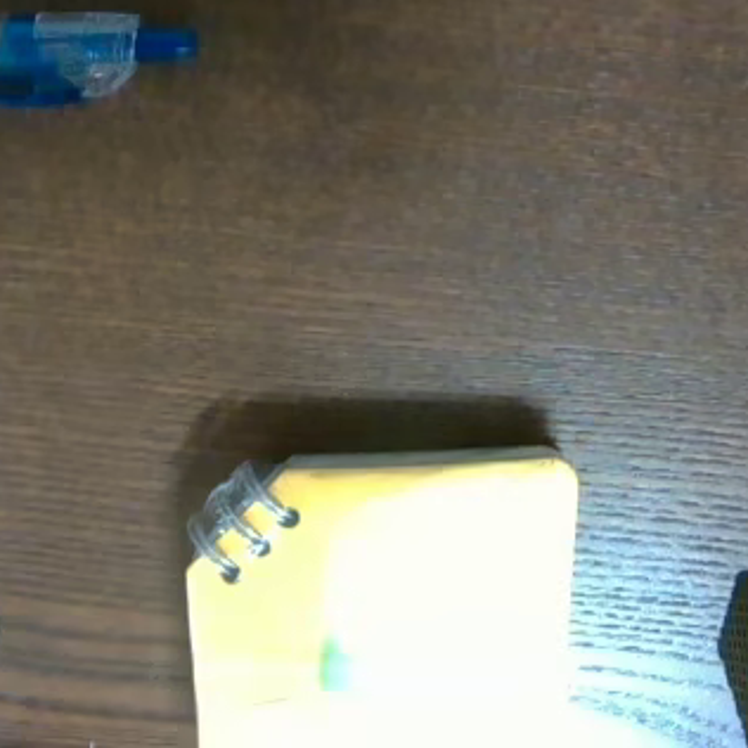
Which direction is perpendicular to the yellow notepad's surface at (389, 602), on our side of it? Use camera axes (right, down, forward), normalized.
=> (0.07, 0.27, -0.96)
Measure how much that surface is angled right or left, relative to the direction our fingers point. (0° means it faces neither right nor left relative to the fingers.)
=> Right by 4 deg.
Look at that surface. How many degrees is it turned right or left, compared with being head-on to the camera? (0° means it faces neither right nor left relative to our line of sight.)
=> Right by 6 deg.
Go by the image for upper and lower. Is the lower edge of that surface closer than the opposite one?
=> No.
